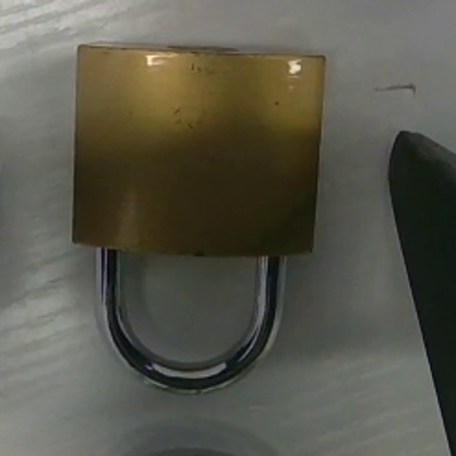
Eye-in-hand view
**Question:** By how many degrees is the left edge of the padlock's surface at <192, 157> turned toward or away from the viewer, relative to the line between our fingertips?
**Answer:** 6 degrees toward the viewer

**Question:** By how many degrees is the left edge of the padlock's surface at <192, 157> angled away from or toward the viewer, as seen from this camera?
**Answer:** 4 degrees toward the viewer

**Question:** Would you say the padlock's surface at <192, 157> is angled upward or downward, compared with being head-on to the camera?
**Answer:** Downward

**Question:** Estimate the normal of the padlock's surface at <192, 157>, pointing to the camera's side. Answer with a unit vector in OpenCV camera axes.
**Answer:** [0.11, 0.30, -0.95]

